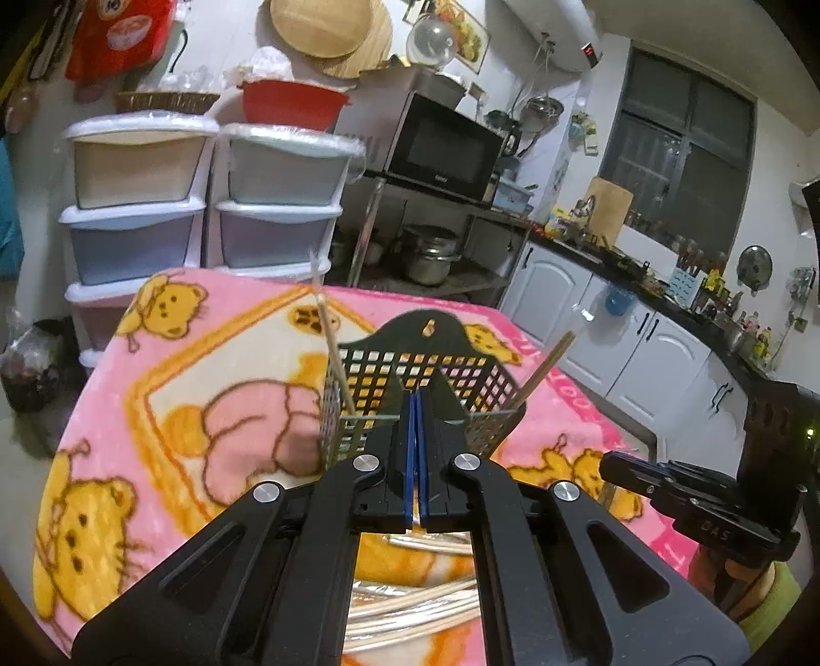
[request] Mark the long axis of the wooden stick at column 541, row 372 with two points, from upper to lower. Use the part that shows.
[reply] column 573, row 331 and column 507, row 412
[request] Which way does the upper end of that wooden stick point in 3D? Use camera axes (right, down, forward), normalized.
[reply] x=0.46, y=-0.77, z=-0.44
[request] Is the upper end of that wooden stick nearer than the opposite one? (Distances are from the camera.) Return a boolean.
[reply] True
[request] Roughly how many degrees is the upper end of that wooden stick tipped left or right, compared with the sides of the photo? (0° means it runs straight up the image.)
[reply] 39° right.
